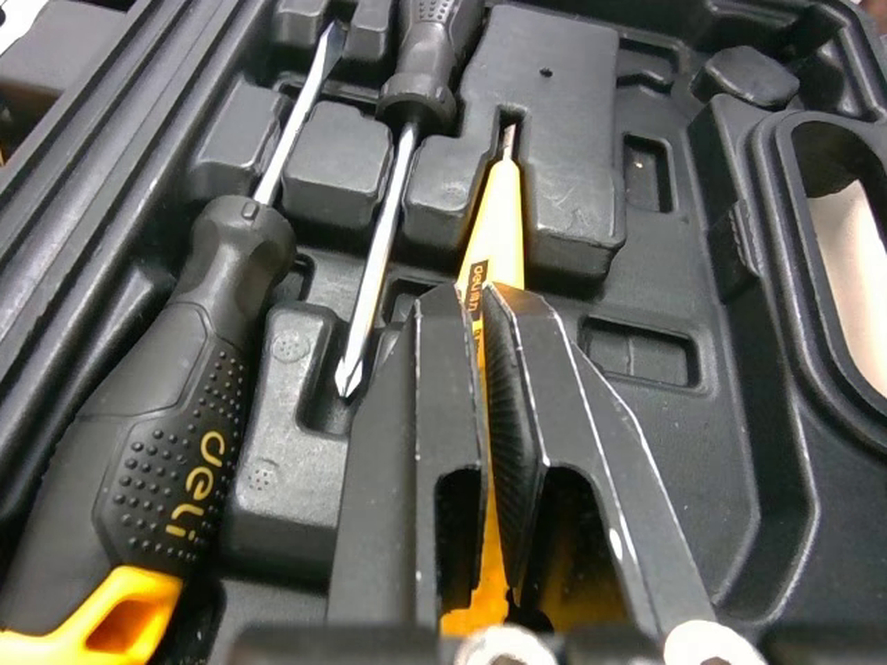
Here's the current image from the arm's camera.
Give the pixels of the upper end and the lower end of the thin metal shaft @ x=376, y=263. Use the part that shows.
x=411, y=123 and x=343, y=397

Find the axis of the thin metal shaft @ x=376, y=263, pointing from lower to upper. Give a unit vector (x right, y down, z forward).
x=0.16, y=-0.89, z=0.43

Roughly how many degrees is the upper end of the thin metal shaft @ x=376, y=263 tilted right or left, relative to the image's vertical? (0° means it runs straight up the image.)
Right by 14°

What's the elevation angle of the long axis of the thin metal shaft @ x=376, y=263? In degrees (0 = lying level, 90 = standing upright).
3°

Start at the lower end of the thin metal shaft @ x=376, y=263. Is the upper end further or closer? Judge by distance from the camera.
Further

